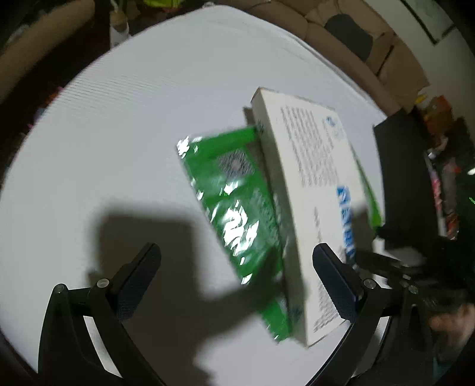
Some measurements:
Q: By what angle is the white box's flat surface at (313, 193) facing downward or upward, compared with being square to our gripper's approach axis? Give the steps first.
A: Normal (right, down, forward): (0.37, -0.22, -0.90)
Fingers: (-0.02, -0.26, 0.96)
Result: upward by 29 deg
